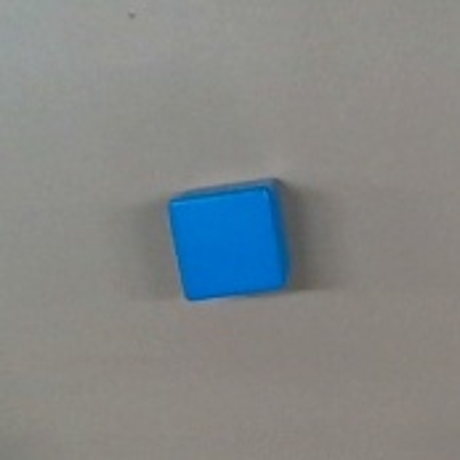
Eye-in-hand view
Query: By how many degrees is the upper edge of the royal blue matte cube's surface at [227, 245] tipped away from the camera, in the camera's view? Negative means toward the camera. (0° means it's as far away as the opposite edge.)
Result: -9
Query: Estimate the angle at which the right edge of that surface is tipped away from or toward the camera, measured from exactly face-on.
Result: 5 degrees toward
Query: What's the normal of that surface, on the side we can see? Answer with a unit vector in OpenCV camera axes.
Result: [-0.09, 0.14, -0.99]
